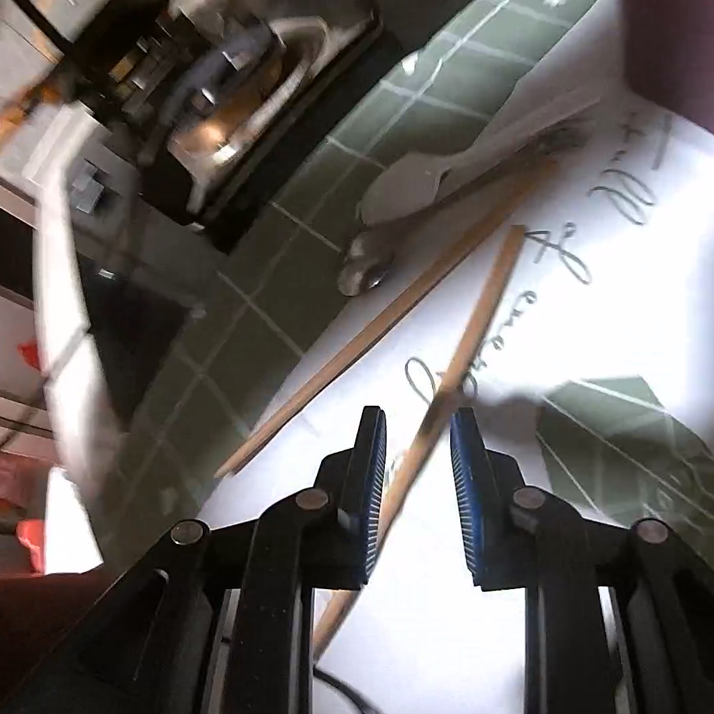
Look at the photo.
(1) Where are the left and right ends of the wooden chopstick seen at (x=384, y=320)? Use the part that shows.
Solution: (x=218, y=478) and (x=554, y=163)
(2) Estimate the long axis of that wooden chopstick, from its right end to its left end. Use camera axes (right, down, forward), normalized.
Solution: x=-0.71, y=0.67, z=0.21
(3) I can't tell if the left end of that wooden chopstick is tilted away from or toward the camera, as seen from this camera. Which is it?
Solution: Away.
